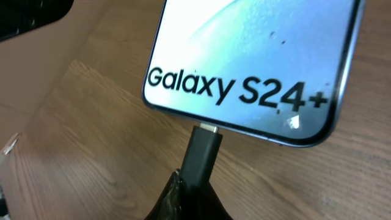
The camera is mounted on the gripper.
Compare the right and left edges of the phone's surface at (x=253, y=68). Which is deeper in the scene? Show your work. Normal (right, down, forward): (-0.48, -0.17, -0.86)
Result: Left
